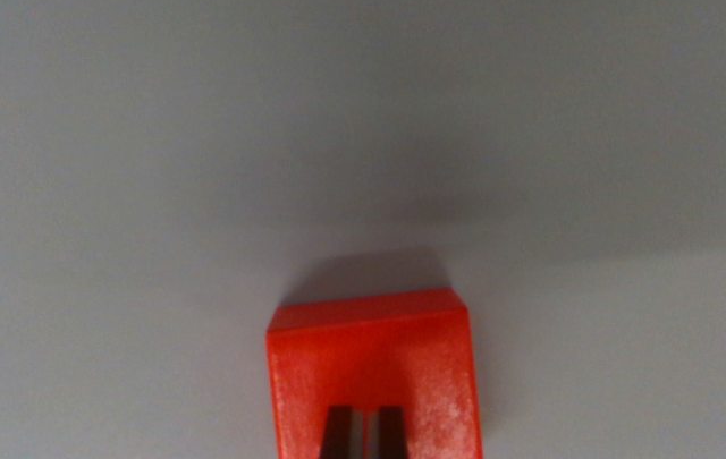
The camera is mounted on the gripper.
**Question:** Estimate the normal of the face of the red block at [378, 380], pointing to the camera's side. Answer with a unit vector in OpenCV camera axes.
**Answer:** [0.05, 0.11, -0.99]

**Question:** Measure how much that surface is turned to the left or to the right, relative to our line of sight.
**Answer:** 4° right

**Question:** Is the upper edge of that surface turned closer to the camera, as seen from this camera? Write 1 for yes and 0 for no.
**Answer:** 1

